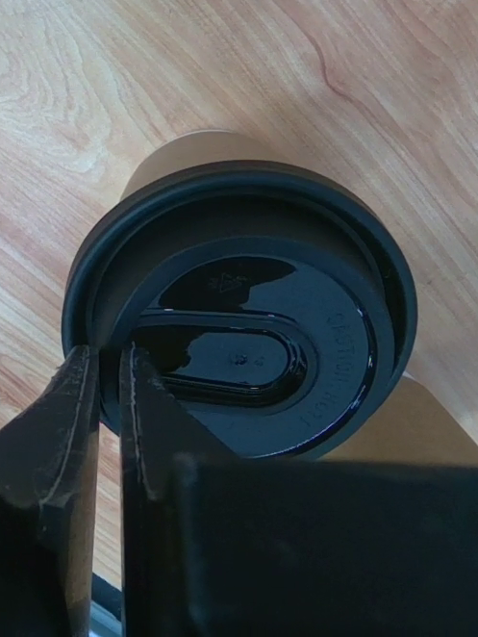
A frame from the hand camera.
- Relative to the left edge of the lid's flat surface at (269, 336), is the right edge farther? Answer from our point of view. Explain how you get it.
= Normal (right, down, forward): (0.14, 0.55, -0.83)
Result: Yes
